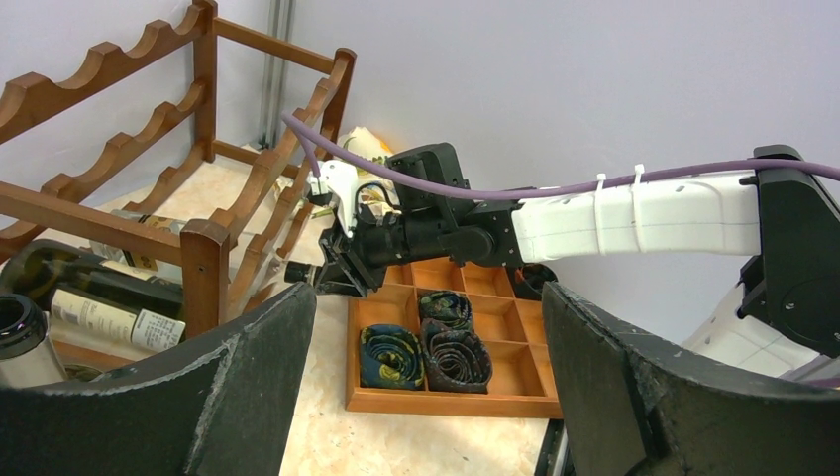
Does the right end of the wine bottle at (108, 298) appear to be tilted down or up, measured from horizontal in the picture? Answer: Down.
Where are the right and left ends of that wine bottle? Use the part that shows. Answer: (187, 331) and (11, 258)
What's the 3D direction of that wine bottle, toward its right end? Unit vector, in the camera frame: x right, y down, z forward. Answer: [0.90, 0.42, 0.10]
